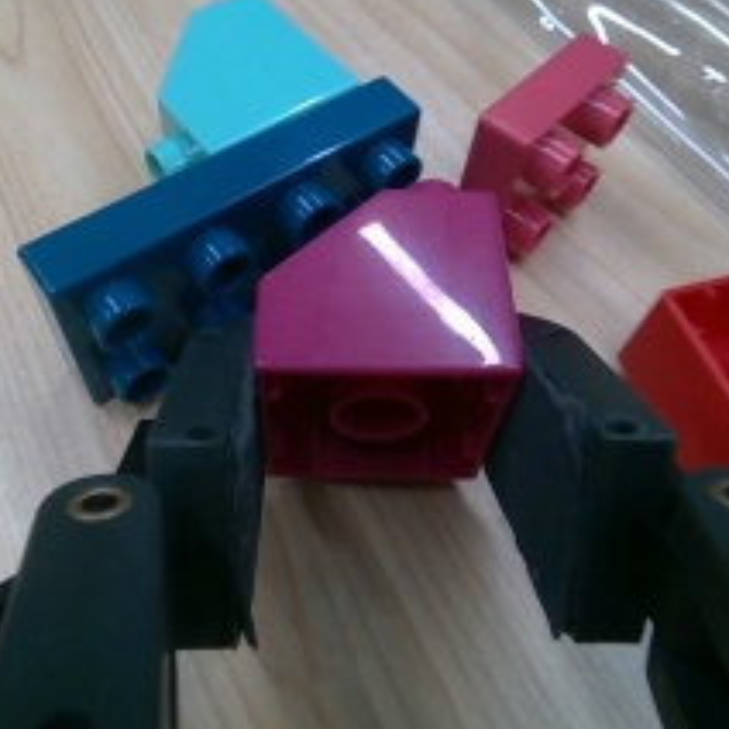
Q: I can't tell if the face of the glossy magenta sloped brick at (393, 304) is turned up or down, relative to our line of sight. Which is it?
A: up
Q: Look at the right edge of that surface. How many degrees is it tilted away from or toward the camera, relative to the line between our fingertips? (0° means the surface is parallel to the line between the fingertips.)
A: 0°
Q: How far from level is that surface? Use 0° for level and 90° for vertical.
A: 3°
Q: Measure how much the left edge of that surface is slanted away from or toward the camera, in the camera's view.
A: toward by 6°
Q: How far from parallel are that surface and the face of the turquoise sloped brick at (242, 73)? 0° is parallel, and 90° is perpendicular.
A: 3°
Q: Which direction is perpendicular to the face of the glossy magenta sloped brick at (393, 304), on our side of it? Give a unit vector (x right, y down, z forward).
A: [0.06, -0.47, -0.88]
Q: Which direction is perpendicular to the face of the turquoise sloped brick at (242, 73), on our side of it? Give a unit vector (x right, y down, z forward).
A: [0.10, -0.50, -0.86]
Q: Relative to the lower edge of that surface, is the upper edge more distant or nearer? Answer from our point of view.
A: more distant
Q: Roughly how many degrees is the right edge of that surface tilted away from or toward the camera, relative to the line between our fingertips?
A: away by 2°
